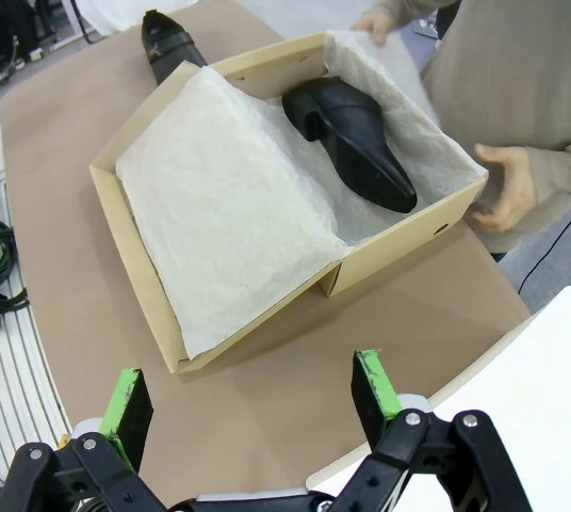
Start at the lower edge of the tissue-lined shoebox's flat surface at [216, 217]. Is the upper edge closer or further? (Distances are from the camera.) Further.
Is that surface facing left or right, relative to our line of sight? Left.
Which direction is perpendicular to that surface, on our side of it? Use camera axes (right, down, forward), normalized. x=-0.48, y=-0.08, z=-0.87
